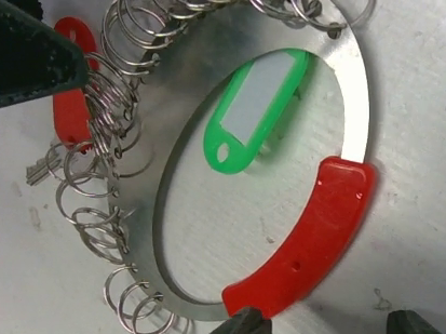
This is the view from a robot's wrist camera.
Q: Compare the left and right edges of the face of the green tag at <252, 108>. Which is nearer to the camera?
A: the right edge
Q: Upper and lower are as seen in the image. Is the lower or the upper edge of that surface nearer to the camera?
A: the lower edge
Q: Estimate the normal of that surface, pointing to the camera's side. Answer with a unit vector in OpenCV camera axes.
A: [-0.63, -0.26, -0.73]
